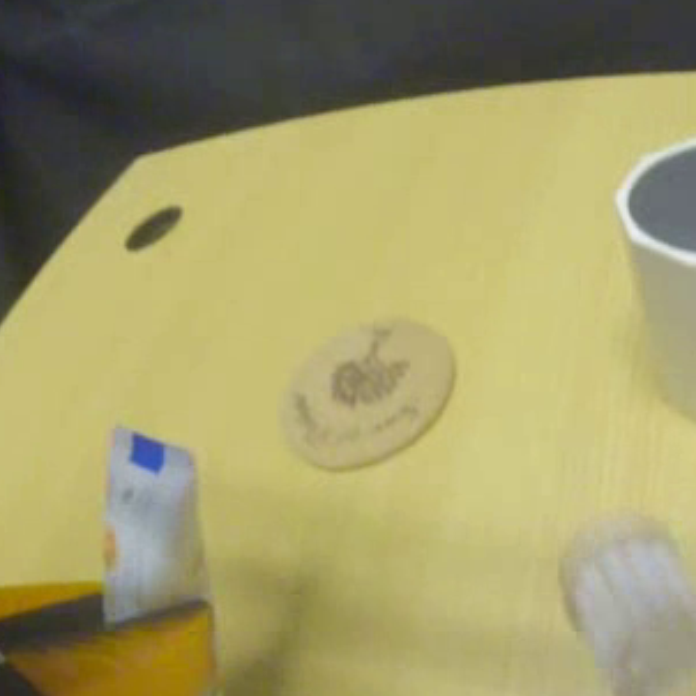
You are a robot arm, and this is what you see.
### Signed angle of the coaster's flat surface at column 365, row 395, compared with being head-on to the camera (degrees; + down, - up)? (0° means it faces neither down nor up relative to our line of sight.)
-39

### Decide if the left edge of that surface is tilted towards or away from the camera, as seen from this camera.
away from the camera

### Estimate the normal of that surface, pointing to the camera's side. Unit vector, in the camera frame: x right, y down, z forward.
(-0.39, -0.63, -0.67)

